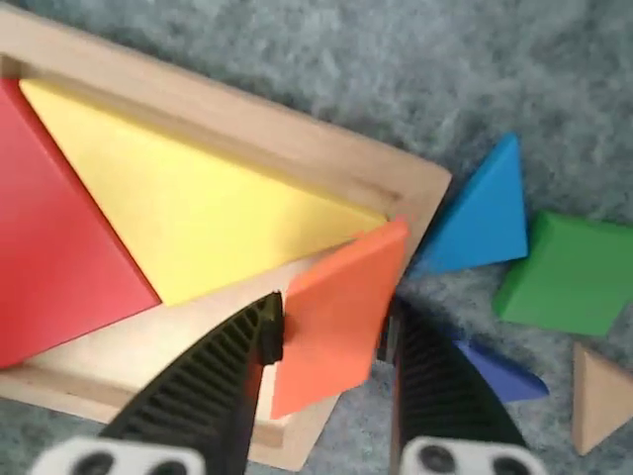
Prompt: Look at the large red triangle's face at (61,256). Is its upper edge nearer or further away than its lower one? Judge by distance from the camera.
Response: Nearer

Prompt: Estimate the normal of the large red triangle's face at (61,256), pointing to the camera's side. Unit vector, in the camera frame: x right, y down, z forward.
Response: (-0.05, 0.44, -0.90)

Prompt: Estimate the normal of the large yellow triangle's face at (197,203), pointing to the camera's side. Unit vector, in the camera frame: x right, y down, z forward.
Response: (-0.03, 0.44, -0.90)

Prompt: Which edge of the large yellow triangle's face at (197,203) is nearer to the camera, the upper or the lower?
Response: Upper

